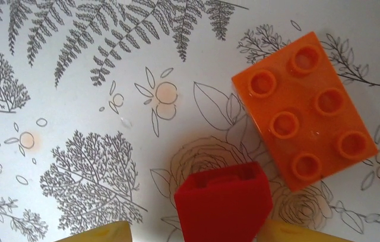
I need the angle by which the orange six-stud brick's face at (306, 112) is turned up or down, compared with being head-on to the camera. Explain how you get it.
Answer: Normal (right, down, forward): (-0.19, -0.06, -0.98)
Result: Up by 5°.
